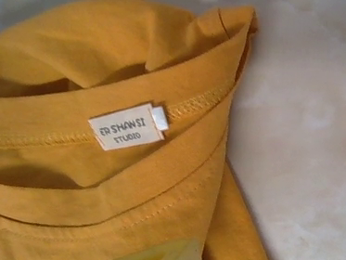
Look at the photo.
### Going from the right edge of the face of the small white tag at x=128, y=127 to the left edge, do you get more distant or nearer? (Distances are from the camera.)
more distant

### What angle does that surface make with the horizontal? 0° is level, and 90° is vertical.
17°

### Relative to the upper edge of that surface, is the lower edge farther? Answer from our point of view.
yes

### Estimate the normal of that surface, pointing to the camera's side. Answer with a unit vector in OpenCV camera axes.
(-0.50, 0.37, -0.78)

